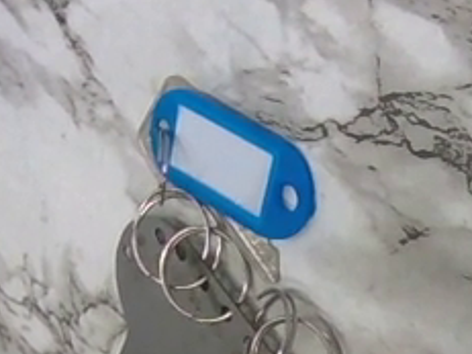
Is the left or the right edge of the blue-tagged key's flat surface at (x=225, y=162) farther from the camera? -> Left.
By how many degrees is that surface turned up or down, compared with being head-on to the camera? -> 4 degrees down.
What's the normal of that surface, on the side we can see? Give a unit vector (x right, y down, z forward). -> [-0.72, 0.05, -0.69]
